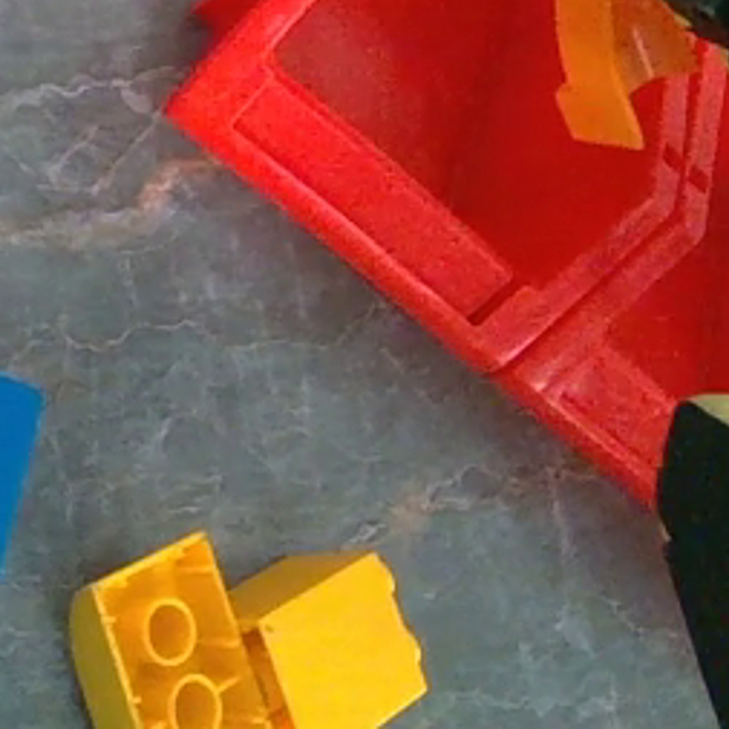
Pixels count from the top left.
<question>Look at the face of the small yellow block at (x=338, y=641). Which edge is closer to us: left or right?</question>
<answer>left</answer>
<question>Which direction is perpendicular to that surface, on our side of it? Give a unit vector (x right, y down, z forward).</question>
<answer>(0.66, -0.18, -0.73)</answer>
